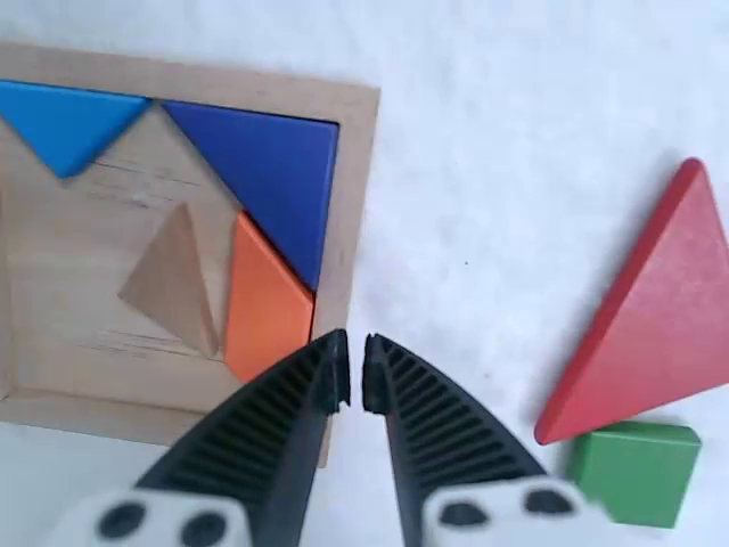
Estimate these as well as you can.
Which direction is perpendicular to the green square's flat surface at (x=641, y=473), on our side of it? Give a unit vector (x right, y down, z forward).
(-0.08, 0.31, -0.95)
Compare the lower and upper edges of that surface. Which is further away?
The lower edge.
